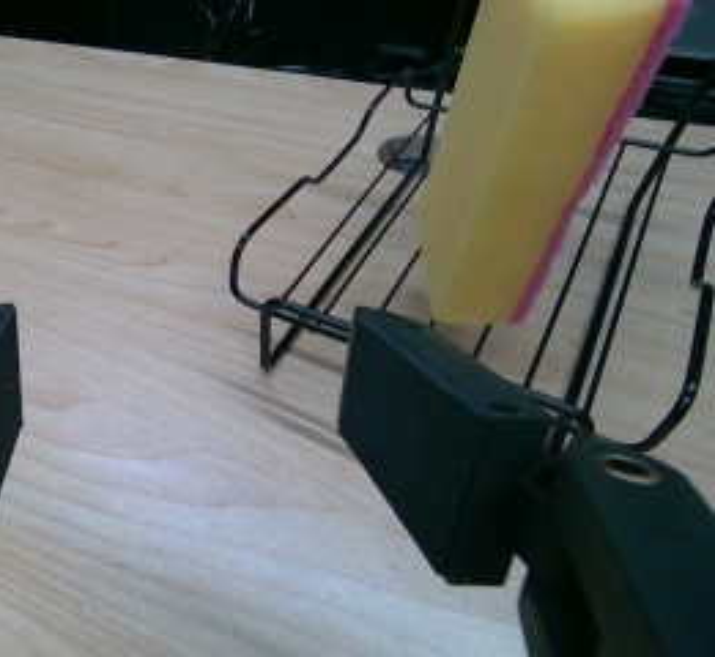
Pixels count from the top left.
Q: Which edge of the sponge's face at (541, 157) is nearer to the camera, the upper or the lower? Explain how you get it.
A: Normal (right, down, forward): (-0.02, 0.69, -0.72)
Result: Upper
